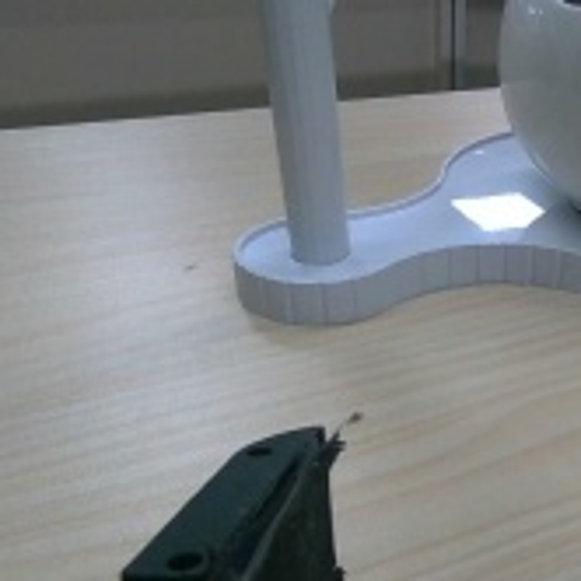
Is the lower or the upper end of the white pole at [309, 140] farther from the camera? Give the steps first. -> Ends: upper [293, 1]; lower [322, 264]
Axis, lower to upper (right, down, forward): [-0.11, -0.89, -0.45]
Result: Lower
